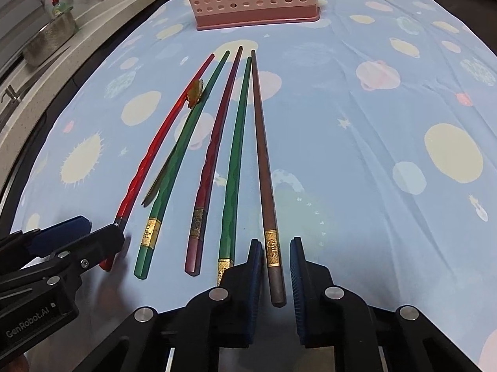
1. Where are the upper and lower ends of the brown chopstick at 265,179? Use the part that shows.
253,51 and 279,307
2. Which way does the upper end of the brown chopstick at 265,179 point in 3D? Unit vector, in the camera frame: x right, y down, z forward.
[-0.05, -0.85, 0.52]
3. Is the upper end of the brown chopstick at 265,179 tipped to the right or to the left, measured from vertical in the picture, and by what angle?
6 degrees to the left
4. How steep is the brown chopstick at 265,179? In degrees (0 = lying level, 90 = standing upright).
0 degrees
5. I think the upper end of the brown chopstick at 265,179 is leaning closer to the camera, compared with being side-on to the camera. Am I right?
nope
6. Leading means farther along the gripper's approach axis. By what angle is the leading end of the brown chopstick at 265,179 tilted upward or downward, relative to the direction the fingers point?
44 degrees upward
